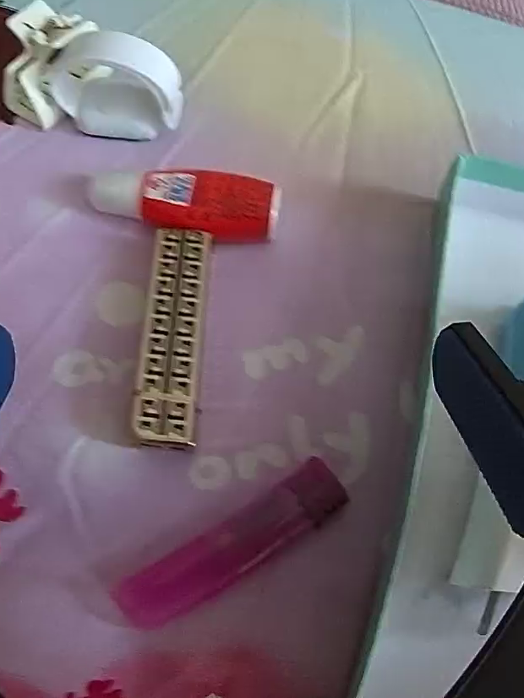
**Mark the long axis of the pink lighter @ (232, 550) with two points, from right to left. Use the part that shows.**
(336, 475) and (122, 613)

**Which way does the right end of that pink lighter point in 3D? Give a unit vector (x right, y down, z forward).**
x=0.79, y=-0.56, z=0.24

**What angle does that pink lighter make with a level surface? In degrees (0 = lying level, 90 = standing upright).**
1°.

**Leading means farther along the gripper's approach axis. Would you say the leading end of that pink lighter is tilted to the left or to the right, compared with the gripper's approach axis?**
To the right.

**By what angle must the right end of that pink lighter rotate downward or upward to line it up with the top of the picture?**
Turn it downward by 33°.

